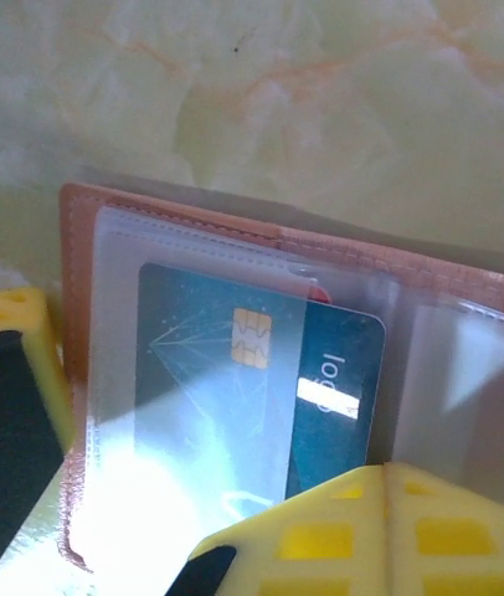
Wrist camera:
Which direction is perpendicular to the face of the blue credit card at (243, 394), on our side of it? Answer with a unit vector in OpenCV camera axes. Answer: (-0.55, 0.20, -0.81)
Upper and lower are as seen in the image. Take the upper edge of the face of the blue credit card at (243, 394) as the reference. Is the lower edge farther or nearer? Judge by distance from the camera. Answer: Farther
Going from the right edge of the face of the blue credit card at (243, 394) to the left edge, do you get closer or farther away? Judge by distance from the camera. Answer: Farther away
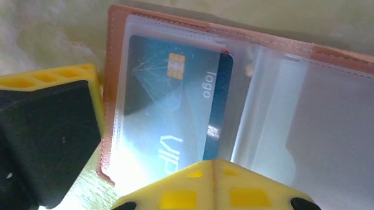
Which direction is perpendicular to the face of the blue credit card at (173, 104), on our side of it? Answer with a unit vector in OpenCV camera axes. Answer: (-0.52, 0.24, -0.82)
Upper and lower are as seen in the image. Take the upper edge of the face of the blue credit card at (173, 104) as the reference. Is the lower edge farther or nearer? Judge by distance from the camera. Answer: Farther
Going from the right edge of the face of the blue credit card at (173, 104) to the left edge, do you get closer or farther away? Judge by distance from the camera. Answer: Farther away
